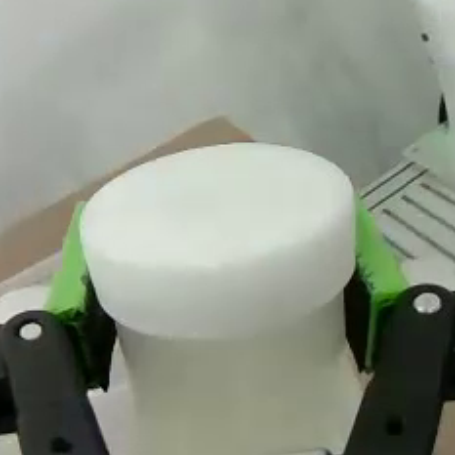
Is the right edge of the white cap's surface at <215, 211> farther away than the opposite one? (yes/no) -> no
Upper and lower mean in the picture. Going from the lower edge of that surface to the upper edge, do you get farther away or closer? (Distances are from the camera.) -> farther away
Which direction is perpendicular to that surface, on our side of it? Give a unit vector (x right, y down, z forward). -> x=-0.13, y=-0.84, z=-0.53
